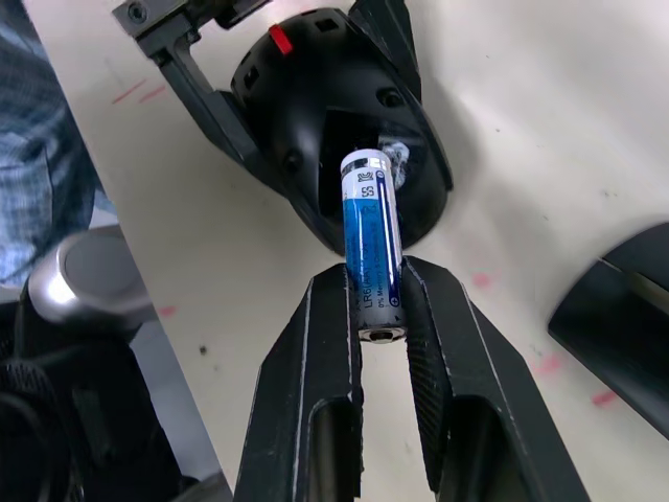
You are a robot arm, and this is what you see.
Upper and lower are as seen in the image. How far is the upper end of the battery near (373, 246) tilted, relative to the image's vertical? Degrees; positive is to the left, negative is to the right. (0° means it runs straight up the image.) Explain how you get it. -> Ends: upper (363, 149); lower (382, 342)
Result: 6
